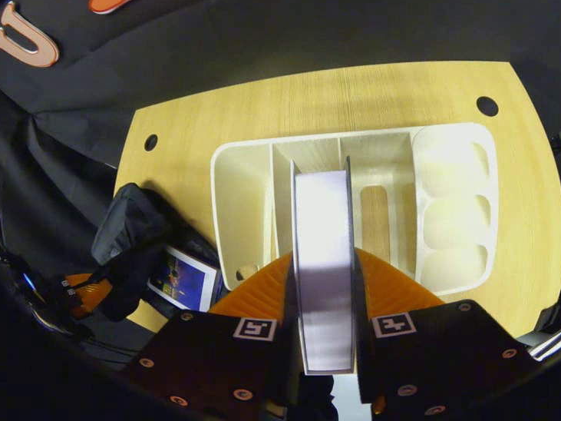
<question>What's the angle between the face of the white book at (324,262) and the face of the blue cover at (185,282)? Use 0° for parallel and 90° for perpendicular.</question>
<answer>11 degrees.</answer>
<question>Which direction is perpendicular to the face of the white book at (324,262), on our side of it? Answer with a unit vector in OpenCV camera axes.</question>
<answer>(-0.20, -0.17, -0.97)</answer>
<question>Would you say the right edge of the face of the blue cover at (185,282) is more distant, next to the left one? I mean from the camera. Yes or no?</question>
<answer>No.</answer>
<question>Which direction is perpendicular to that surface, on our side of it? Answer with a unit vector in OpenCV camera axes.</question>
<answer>(-0.32, -0.02, -0.95)</answer>
